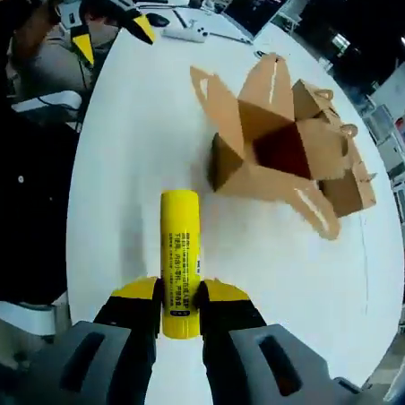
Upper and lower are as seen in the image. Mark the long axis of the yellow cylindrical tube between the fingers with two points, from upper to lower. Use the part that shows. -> x=178, y=190 and x=183, y=338
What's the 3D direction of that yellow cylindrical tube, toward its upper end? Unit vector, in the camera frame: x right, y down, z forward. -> (-0.06, -0.97, 0.23)
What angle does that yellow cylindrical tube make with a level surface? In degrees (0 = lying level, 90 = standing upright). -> 5°
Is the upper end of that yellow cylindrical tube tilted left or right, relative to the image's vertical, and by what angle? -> left by 2°
